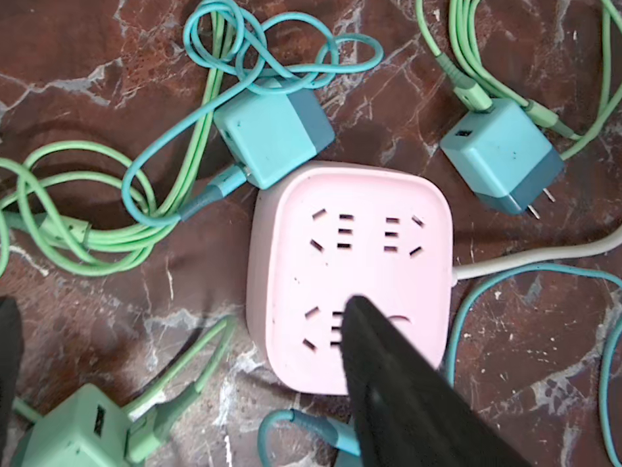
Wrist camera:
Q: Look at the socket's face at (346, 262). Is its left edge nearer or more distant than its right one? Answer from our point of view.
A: Nearer.
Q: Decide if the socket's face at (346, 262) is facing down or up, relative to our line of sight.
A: Down.
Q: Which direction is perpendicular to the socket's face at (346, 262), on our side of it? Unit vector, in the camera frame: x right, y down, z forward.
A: (0.45, 0.25, -0.86)
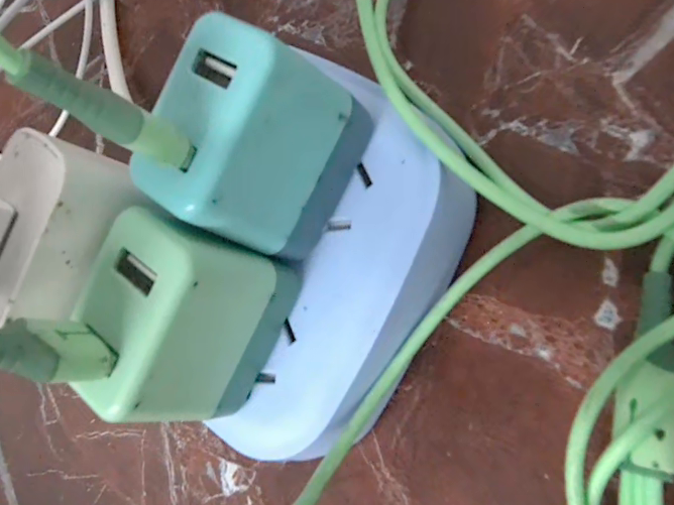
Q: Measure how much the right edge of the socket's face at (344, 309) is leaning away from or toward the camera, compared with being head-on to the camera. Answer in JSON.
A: {"direction": "toward", "degrees": 17}
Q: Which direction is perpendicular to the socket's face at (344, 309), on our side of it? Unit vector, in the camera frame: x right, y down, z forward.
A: (-0.29, -0.04, -0.95)
